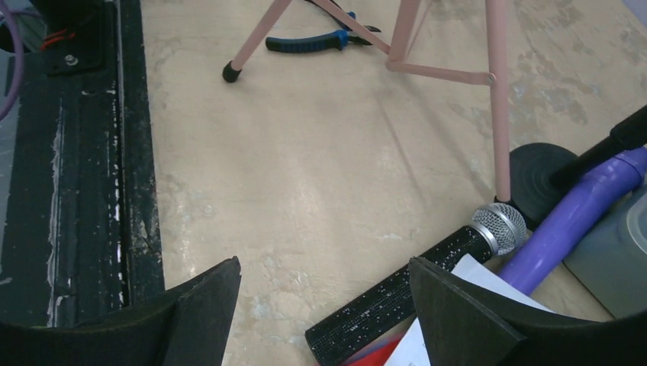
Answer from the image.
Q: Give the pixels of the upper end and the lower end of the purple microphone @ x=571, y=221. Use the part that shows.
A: x=640, y=146 and x=511, y=286
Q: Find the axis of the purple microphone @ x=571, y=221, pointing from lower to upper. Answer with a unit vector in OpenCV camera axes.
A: [0.74, -0.66, 0.13]
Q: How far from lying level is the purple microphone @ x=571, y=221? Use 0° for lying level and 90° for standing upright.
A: 9 degrees
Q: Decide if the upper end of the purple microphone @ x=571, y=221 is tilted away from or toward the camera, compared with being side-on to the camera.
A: away
